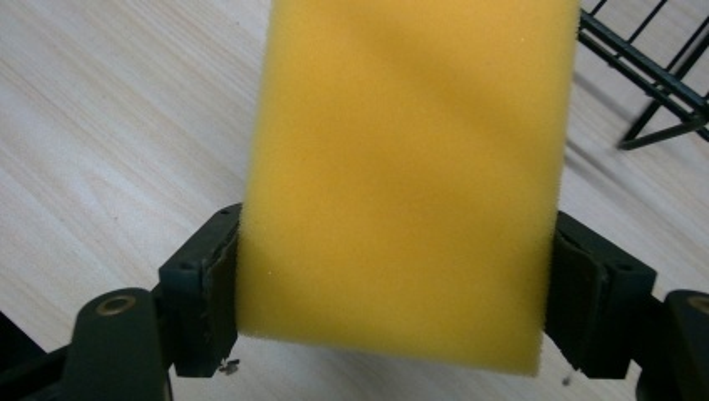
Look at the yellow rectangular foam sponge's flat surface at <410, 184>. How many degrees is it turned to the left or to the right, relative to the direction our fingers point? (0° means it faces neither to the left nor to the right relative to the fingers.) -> left by 3 degrees
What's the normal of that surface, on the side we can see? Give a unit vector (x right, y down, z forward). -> [-0.04, 0.01, -1.00]
